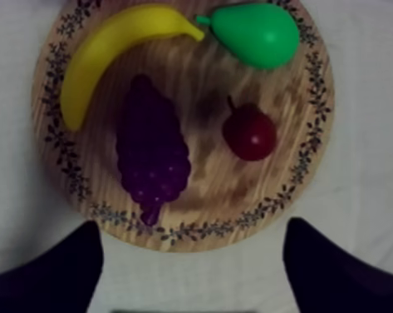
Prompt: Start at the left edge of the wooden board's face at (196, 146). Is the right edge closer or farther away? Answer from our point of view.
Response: Farther away

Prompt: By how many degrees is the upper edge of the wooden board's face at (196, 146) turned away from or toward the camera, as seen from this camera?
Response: Toward by 7 deg

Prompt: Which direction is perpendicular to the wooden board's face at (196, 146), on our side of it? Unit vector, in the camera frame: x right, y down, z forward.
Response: (0.20, 0.14, -0.97)

